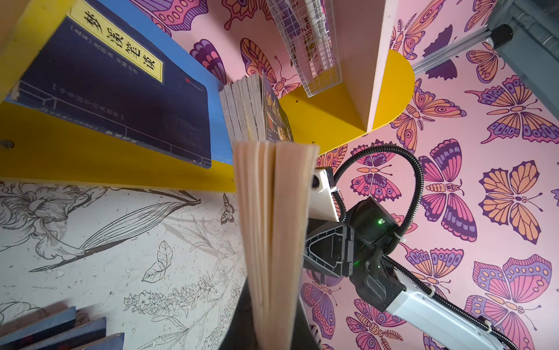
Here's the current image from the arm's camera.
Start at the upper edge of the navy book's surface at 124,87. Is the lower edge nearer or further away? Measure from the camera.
nearer

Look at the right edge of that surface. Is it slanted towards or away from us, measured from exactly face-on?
away from us

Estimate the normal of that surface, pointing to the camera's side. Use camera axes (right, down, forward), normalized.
(0.91, -0.28, -0.32)

